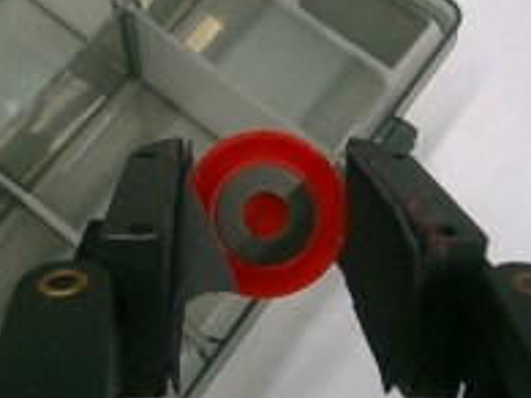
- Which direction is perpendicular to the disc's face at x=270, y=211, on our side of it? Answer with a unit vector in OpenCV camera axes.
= (0.10, 0.01, -0.99)
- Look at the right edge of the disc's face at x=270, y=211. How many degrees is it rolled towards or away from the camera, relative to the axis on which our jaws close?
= 0°
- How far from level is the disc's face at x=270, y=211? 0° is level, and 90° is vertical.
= 13°
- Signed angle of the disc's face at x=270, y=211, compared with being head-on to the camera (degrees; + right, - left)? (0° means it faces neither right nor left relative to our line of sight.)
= 6
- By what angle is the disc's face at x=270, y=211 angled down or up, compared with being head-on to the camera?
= Down by 2°
